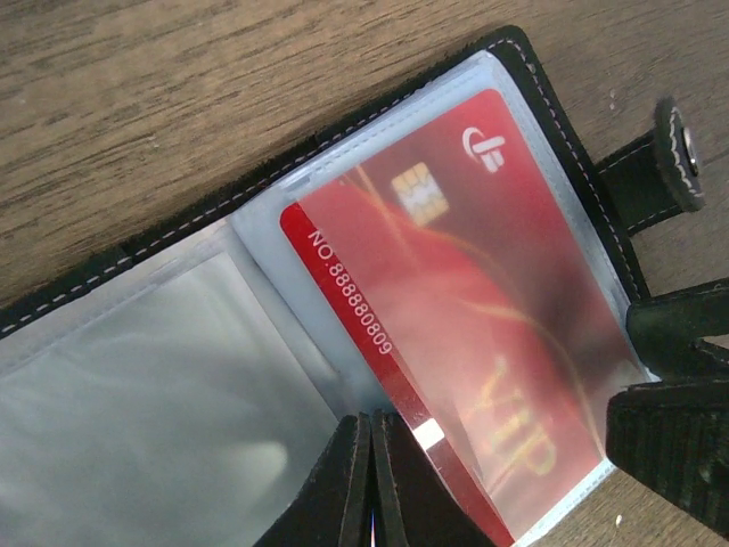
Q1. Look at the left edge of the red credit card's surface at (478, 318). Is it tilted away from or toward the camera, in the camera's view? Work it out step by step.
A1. Normal (right, down, forward): [0.29, 0.00, -0.96]
Result: Toward the camera

